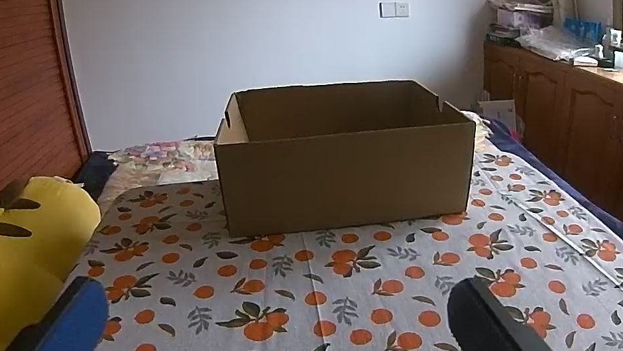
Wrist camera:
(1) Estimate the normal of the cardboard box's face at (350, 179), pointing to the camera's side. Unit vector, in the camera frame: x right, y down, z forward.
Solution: (0.11, 0.46, -0.88)
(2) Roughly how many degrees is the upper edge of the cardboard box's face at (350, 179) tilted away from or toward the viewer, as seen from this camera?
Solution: toward the viewer by 28 deg
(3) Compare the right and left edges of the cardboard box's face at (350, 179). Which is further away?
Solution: the right edge
